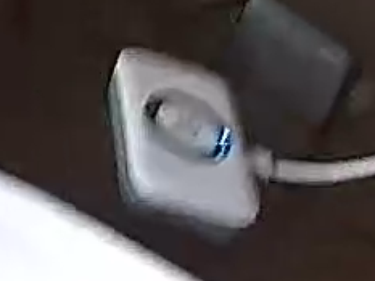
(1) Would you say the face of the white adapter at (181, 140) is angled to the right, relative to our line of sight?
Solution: yes
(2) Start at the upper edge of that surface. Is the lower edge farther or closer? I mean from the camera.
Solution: closer
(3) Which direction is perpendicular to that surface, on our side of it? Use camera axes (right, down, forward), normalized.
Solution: (0.37, -0.74, -0.56)
